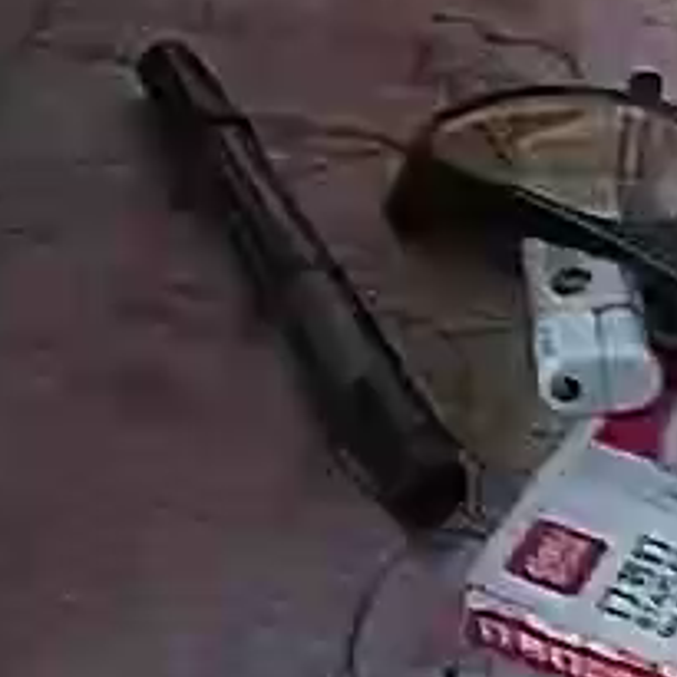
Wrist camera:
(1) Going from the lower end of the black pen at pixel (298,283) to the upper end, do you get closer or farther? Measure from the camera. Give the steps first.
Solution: Ends: upper (150,42); lower (437,530)
Axis, lower to upper (right, down, forward): (-0.35, -0.61, 0.71)
Result: farther
